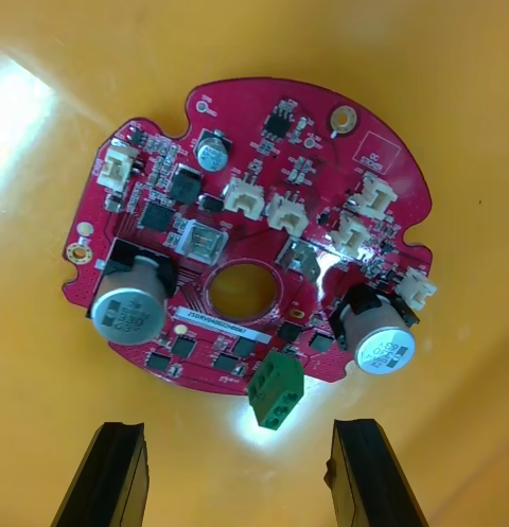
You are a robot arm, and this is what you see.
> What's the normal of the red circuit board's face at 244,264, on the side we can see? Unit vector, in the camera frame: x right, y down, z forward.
x=0.13, y=0.50, z=-0.85
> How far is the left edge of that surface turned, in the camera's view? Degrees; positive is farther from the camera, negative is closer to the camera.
-7
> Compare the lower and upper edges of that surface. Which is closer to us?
the upper edge
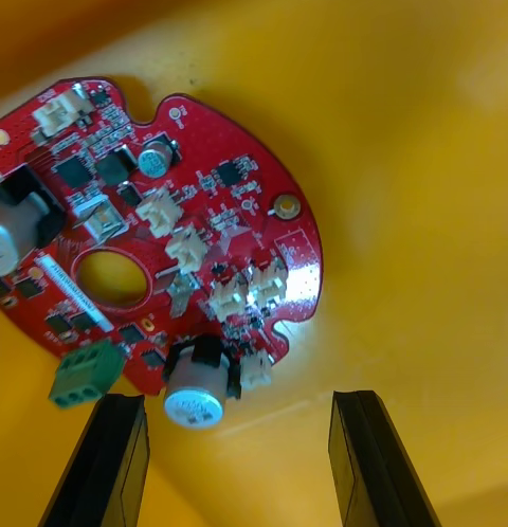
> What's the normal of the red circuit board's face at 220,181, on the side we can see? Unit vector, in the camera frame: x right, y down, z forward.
x=-0.05, y=0.59, z=-0.80
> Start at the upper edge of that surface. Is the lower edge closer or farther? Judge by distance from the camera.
farther
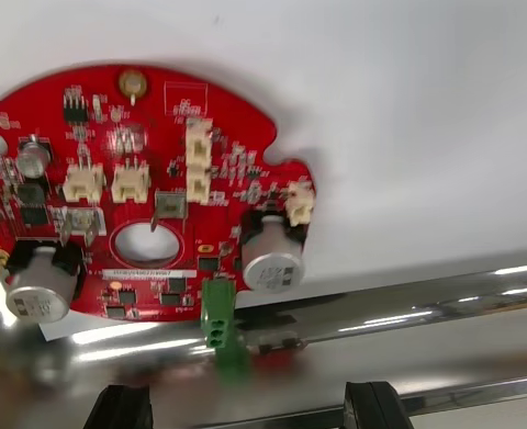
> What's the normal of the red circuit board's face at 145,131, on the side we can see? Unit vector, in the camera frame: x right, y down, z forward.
x=0.09, y=0.67, z=-0.74
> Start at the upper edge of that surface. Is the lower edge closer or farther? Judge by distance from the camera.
farther
